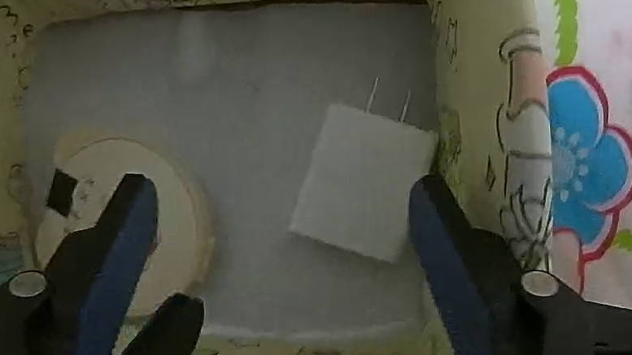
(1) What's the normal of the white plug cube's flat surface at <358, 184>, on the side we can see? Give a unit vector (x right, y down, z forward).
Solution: (-0.08, 0.00, -1.00)
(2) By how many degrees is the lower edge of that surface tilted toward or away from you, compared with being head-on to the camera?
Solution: away by 1 degree
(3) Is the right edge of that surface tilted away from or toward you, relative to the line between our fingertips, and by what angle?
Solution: toward by 9 degrees
